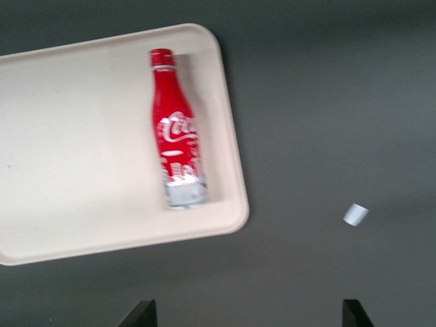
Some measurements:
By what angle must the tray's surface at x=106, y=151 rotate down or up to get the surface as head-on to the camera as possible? Turn it 7 degrees up
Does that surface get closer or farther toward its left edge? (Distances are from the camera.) Farther
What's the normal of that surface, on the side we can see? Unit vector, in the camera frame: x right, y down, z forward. [-0.14, 0.14, -0.98]
